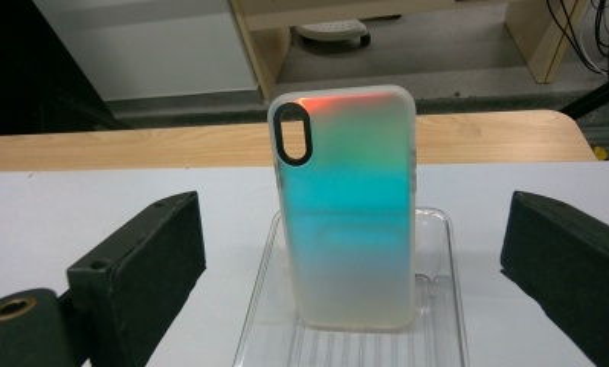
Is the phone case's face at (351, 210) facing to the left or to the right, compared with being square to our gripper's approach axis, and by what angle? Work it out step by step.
Normal (right, down, forward): x=-0.21, y=0.38, z=-0.90
Fingers: x=0.05, y=-0.31, z=0.95
Result: 10 degrees left
